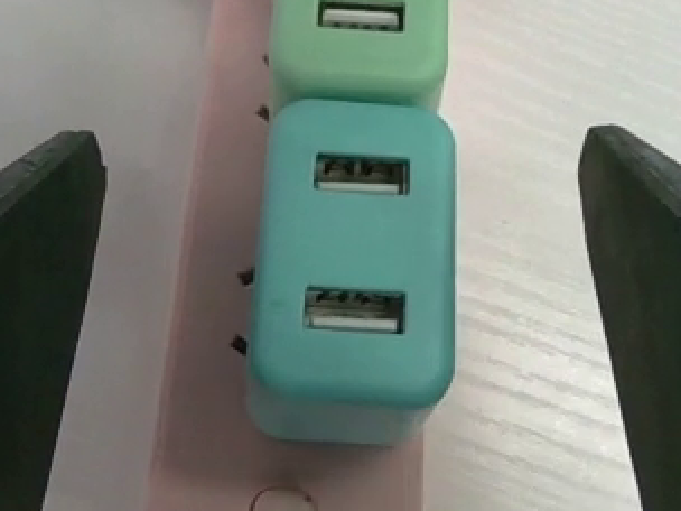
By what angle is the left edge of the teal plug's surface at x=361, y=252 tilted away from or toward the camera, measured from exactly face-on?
4° toward the camera.
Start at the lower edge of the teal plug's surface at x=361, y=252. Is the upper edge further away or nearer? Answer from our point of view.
Further away.
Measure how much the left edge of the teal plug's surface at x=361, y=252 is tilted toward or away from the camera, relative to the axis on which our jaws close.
4° toward the camera.
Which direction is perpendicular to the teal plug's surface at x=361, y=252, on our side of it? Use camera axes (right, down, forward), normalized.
x=0.05, y=-0.27, z=-0.96
